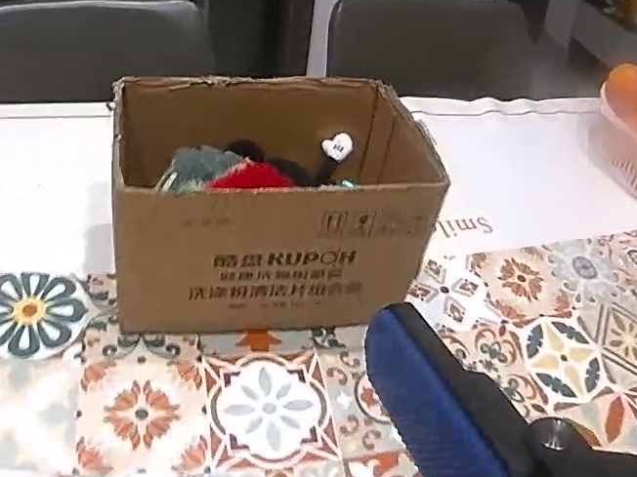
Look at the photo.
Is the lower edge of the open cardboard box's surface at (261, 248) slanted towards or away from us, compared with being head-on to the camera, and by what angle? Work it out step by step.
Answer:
Normal (right, down, forward): (0.22, 0.69, -0.69)
Result: Away by 46 deg.
